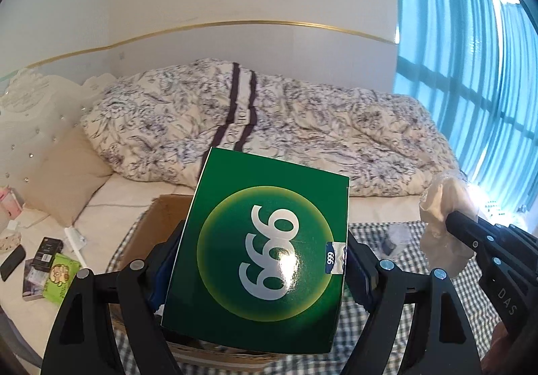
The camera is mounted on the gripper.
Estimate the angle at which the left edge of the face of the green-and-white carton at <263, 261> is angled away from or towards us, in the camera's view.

6 degrees towards

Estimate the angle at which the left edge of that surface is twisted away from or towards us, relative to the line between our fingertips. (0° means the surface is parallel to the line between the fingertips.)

5 degrees towards

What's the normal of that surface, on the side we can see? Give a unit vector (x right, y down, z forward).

x=0.13, y=-0.38, z=-0.91

